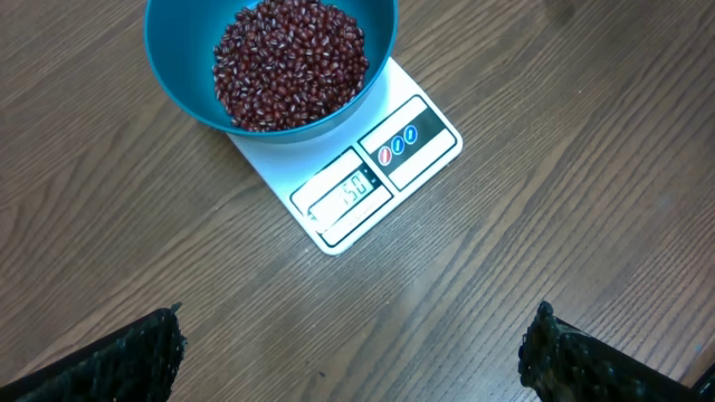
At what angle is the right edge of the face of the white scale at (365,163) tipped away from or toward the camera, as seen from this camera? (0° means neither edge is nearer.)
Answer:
4° away.
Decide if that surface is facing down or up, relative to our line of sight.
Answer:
Up.
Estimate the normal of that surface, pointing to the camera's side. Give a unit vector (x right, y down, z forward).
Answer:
x=0.04, y=-0.12, z=-0.99
